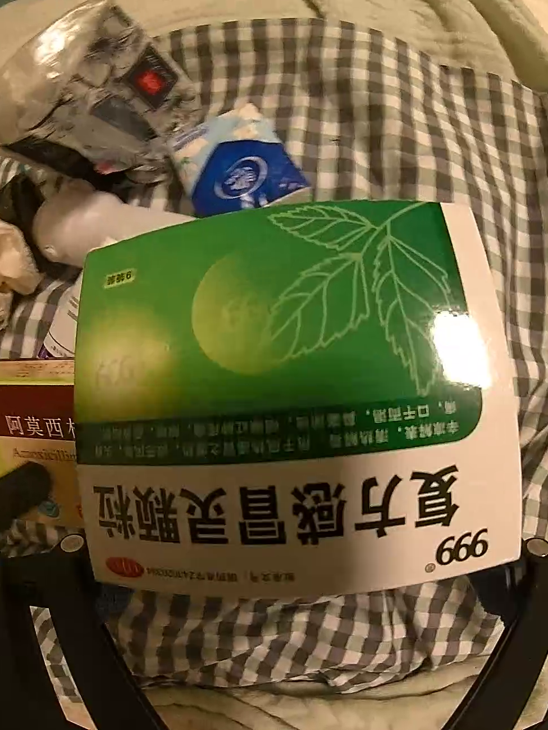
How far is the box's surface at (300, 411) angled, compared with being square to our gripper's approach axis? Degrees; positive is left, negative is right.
3

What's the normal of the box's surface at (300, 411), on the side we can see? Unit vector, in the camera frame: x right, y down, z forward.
(-0.13, -0.14, -0.98)

